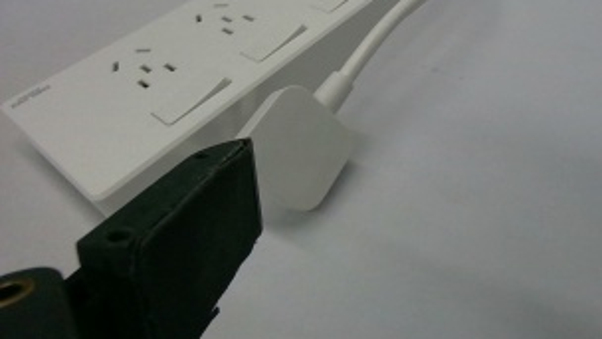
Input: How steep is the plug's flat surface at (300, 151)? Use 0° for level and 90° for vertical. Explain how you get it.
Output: Normal (right, down, forward): x=0.46, y=0.05, z=-0.89
Up: x=-0.26, y=-0.61, z=-0.75
Result: 59 degrees
